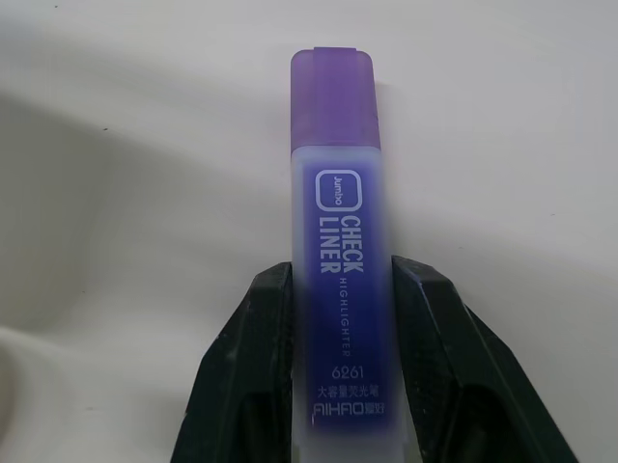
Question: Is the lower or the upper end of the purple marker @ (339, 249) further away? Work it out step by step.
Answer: Ends: upper (329, 46); lower (350, 462)
Axis, lower to upper (right, down, forward): x=-0.03, y=-0.96, z=0.29
Result: The upper end.

